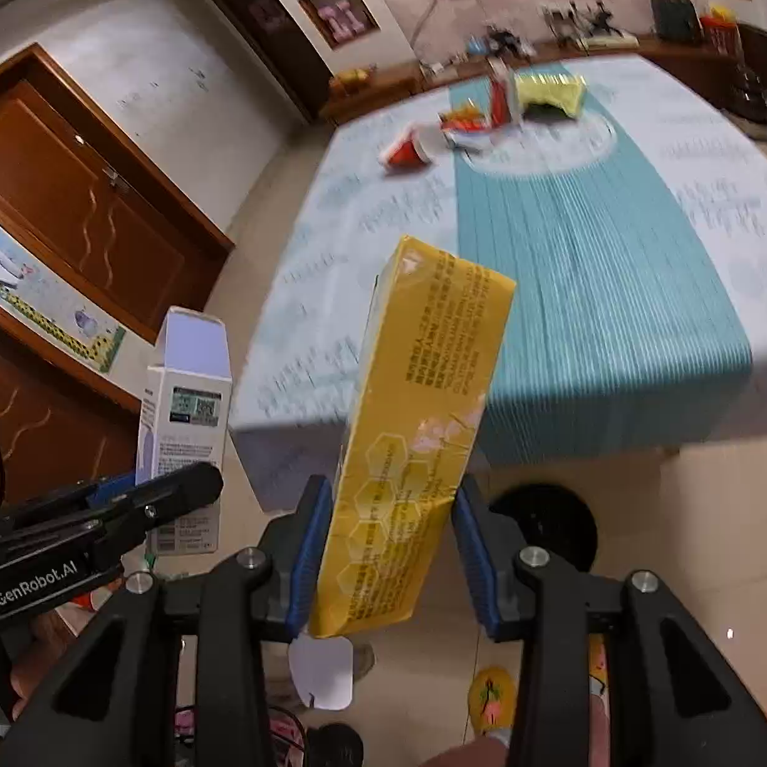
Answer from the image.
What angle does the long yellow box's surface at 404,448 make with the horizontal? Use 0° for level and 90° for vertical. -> 59°
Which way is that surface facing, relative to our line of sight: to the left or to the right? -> right
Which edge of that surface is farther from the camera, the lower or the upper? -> lower
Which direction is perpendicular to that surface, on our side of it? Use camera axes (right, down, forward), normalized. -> [0.31, 0.16, -0.94]
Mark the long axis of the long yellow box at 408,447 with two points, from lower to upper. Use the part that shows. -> 357,647 and 452,245
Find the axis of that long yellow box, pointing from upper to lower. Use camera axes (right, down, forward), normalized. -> [-0.21, 0.97, 0.09]
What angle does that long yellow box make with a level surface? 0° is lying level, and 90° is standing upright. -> 25°
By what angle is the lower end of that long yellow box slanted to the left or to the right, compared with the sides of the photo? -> left by 13°
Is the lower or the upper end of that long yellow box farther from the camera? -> lower
